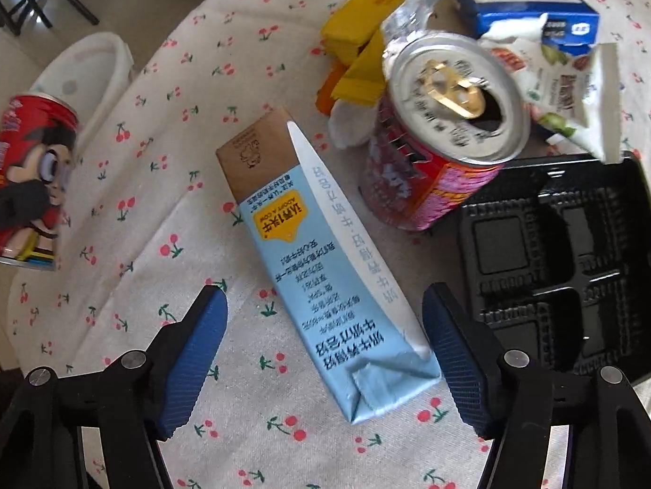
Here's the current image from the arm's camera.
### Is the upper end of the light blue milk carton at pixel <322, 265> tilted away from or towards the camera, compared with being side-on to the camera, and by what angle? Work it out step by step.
Ends: upper <250, 121>; lower <399, 405>
Axis, lower to upper (right, down, forward): x=-0.46, y=-0.87, z=0.19
Result: 10 degrees away from the camera

